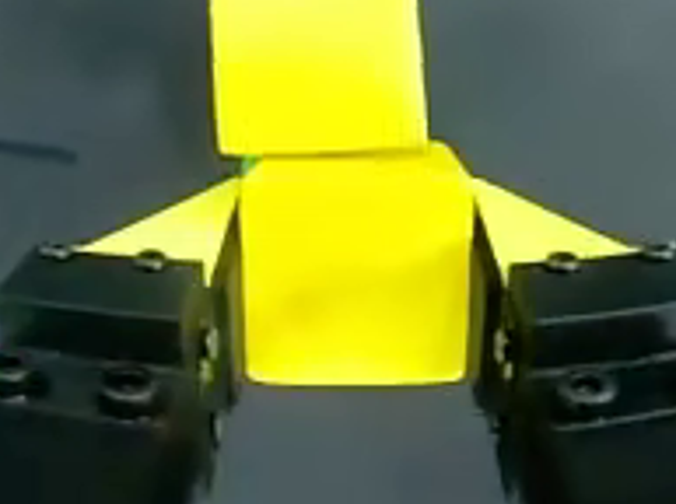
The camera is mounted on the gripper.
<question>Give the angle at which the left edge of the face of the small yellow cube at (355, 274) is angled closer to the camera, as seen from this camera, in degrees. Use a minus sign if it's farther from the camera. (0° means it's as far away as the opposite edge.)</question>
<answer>-3</answer>
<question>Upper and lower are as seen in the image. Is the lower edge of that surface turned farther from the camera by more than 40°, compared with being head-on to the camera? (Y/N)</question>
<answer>N</answer>
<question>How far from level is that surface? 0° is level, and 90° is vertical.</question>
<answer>7°</answer>
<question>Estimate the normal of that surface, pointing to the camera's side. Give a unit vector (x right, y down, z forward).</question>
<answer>[-0.07, 0.33, -0.94]</answer>
